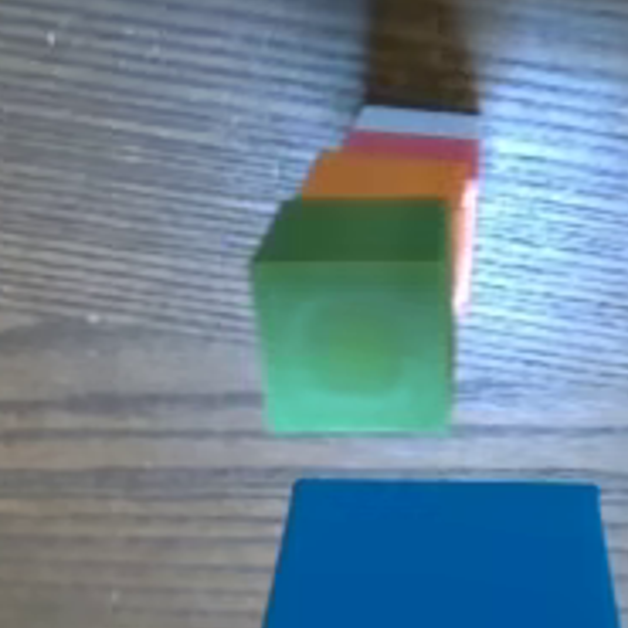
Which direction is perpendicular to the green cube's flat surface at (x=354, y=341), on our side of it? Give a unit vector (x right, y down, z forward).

[-0.19, 0.37, -0.91]

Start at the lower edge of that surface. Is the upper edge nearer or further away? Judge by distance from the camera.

nearer

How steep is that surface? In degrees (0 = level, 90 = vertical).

2 degrees

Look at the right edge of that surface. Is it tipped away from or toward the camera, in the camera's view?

toward

